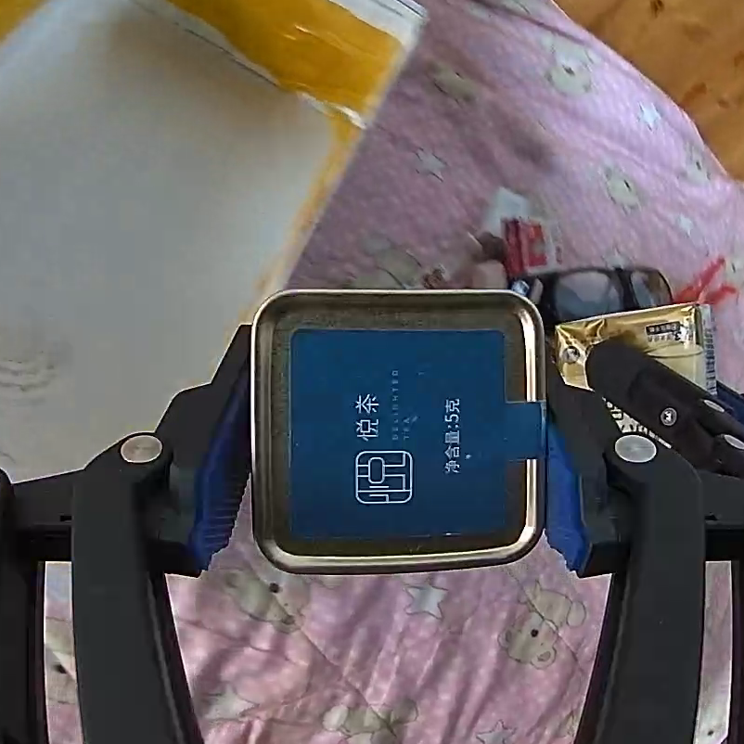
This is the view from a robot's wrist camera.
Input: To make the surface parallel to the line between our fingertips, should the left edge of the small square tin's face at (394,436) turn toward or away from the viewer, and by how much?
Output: Turn it away from the viewer by 3 degrees
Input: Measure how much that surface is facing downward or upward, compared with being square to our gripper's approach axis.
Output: Up by 34 degrees
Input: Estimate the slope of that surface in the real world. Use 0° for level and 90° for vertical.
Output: 20 degrees
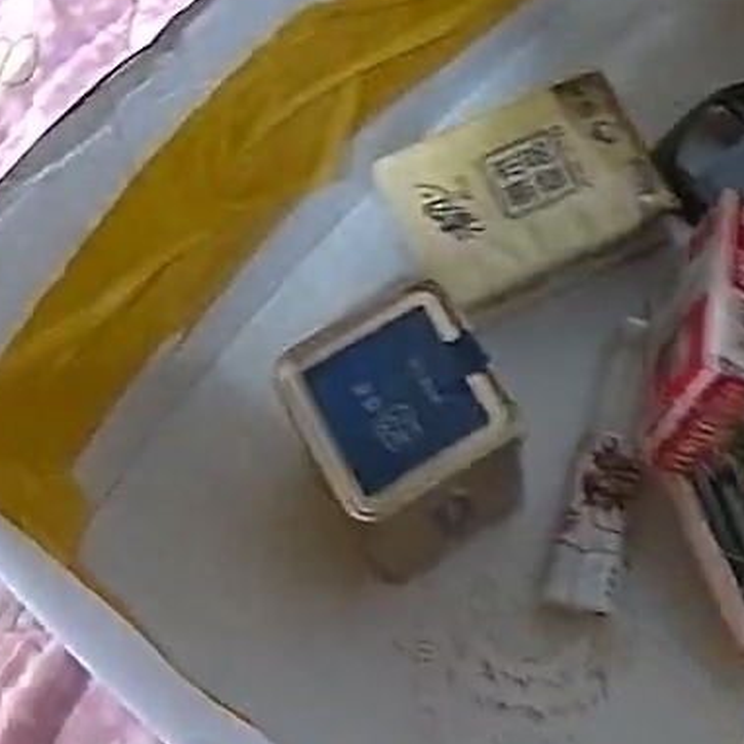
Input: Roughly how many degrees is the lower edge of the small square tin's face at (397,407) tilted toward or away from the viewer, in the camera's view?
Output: Toward by 22 degrees
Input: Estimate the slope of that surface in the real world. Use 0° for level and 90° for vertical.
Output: 2 degrees
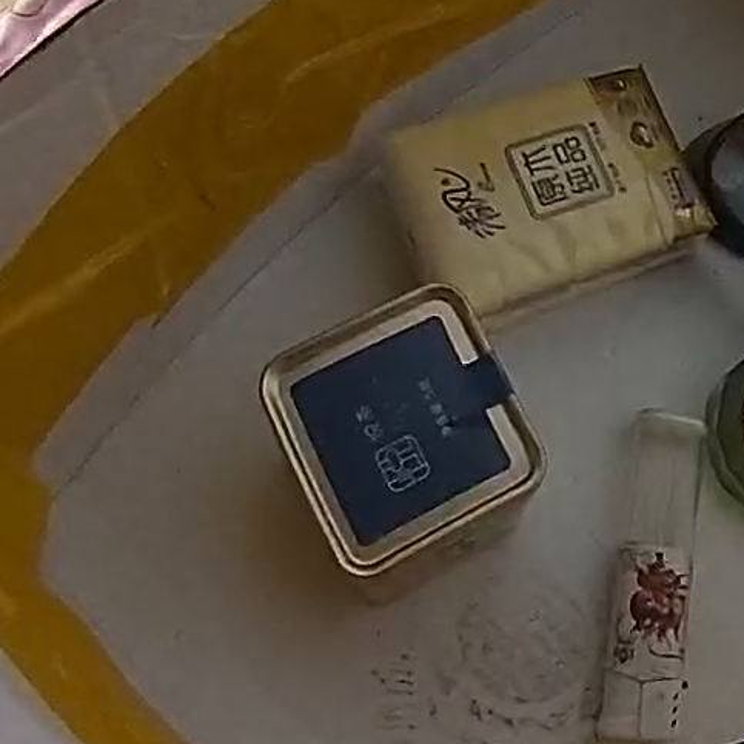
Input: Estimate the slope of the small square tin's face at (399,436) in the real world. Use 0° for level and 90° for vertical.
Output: 2 degrees
